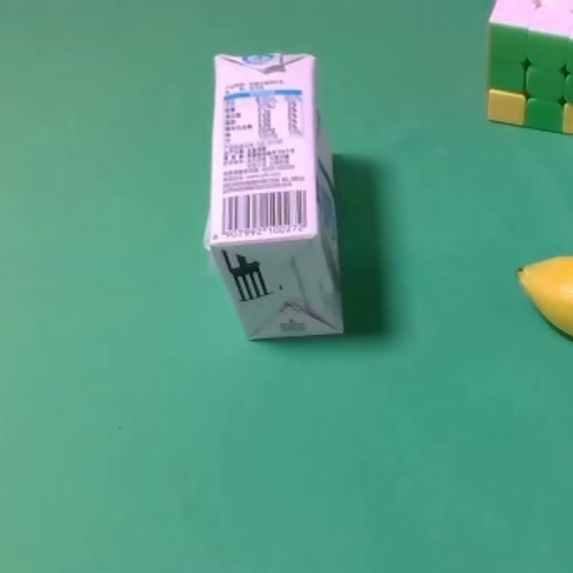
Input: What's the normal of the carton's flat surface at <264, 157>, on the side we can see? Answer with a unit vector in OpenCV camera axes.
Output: x=-0.14, y=-0.61, z=-0.78
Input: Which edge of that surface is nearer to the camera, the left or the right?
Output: The right edge
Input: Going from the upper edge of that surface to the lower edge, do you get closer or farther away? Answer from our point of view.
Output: Closer
